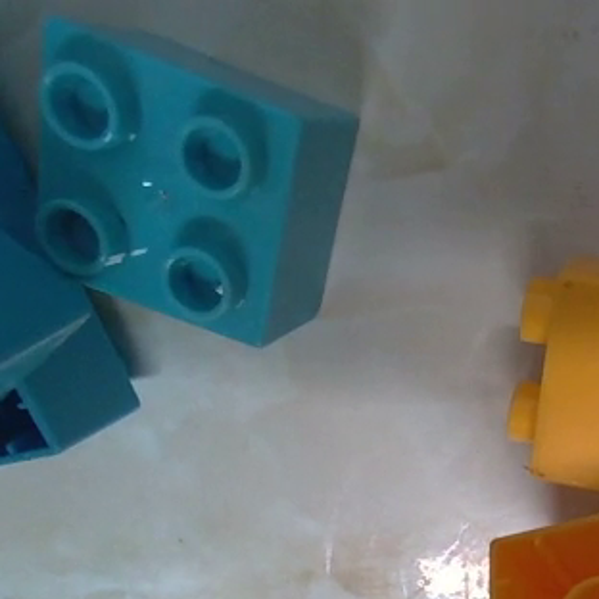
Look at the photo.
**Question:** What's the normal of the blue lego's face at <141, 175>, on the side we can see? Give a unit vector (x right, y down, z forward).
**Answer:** (-0.36, 0.23, -0.90)

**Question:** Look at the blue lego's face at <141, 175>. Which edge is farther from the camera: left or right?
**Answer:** left

